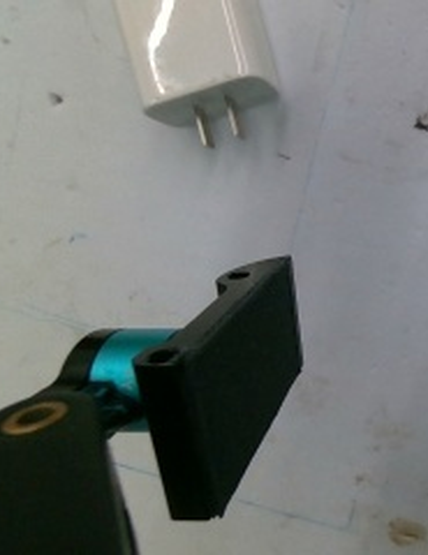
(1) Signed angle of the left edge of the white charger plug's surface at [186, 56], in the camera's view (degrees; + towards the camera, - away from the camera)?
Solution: -31
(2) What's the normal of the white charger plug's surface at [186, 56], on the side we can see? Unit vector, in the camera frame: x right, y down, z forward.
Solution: (-0.48, 0.03, -0.88)
